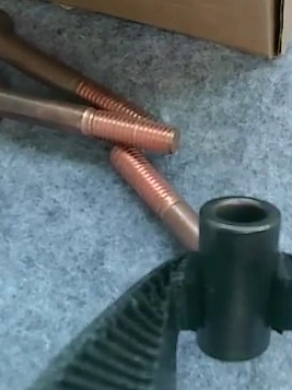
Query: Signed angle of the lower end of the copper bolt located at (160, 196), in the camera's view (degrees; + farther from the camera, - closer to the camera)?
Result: -22
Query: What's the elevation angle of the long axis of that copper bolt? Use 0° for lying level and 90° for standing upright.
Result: 2 deg
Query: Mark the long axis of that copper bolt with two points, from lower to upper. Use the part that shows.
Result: (202, 244) and (116, 146)
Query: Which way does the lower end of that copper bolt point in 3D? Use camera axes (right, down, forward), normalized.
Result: x=0.59, y=0.71, z=-0.38
